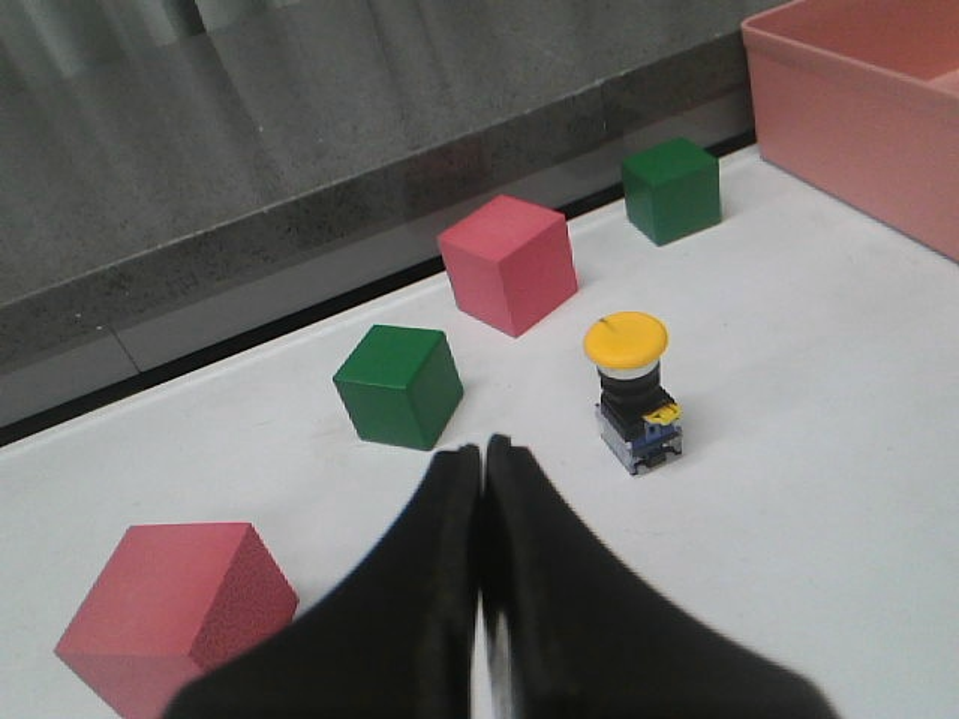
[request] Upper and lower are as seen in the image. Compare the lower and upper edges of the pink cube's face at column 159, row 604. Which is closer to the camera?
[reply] lower
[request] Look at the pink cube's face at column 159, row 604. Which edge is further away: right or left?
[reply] left
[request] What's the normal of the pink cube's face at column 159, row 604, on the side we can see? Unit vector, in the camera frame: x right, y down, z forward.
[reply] (-0.25, -0.73, -0.64)
